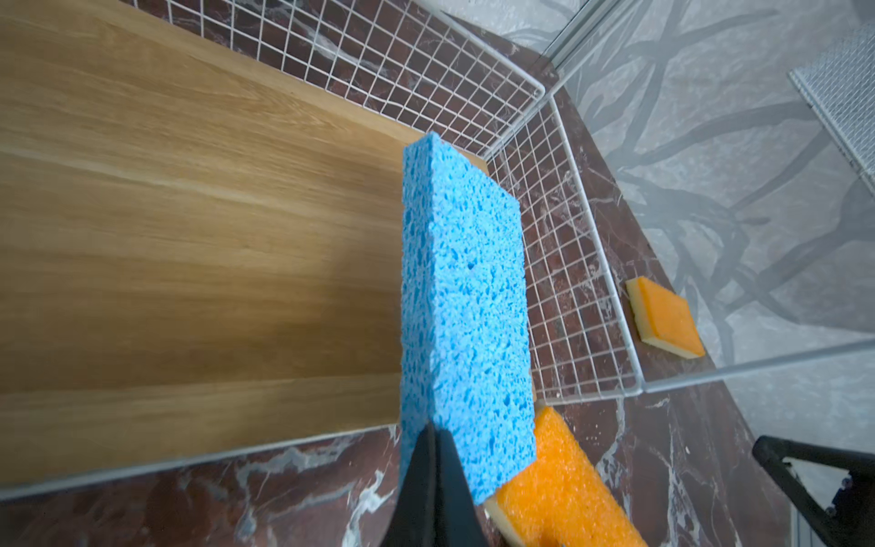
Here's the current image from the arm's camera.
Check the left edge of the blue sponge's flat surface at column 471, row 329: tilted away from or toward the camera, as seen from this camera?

toward

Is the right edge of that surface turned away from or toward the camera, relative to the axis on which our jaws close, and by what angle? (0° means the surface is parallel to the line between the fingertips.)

48° away

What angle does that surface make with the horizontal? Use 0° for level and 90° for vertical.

19°

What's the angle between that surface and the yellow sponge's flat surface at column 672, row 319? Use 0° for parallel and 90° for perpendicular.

19°

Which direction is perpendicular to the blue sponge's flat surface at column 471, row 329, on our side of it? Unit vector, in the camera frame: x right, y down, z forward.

(0.76, -0.16, -0.63)

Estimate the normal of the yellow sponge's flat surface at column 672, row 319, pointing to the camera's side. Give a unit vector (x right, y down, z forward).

(0.53, -0.35, -0.77)

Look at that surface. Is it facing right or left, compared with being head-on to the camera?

right

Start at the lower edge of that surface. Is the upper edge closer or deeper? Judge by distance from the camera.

deeper

